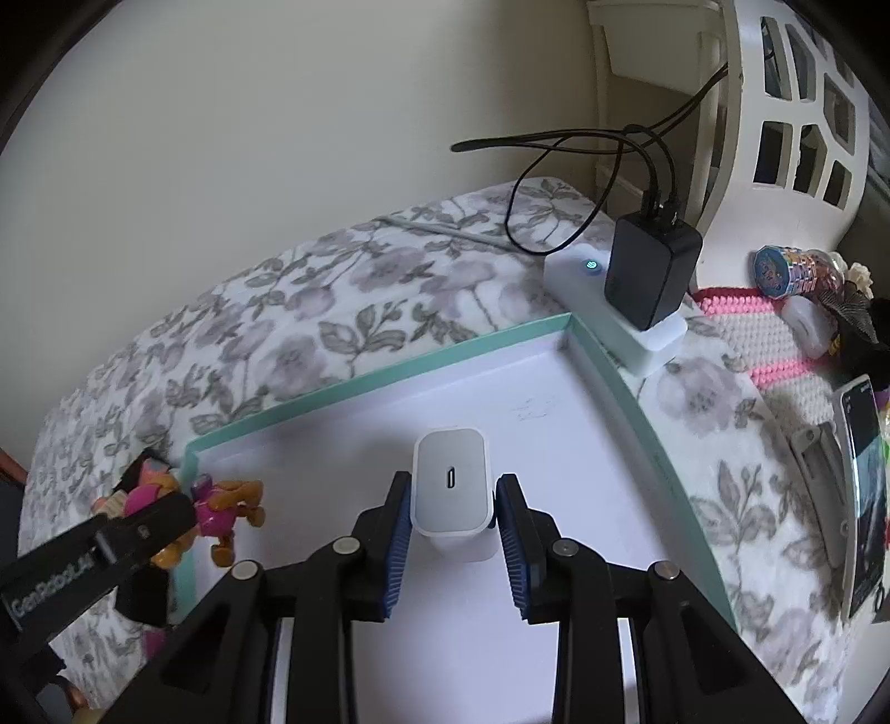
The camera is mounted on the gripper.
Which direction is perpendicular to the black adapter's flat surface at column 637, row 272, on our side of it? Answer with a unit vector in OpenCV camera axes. x=-0.86, y=0.48, z=-0.18
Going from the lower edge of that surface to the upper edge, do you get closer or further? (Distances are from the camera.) Closer
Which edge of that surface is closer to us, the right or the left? Right
